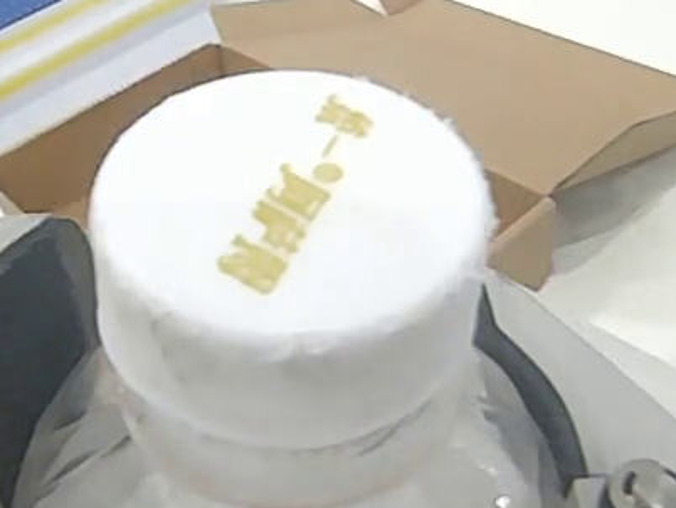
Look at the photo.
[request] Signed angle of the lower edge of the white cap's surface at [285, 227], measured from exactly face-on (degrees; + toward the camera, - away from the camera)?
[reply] 41
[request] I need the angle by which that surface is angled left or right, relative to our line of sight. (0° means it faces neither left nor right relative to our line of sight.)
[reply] Right by 1 degree
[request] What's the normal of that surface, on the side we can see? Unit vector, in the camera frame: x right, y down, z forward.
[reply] (0.06, -0.63, -0.78)
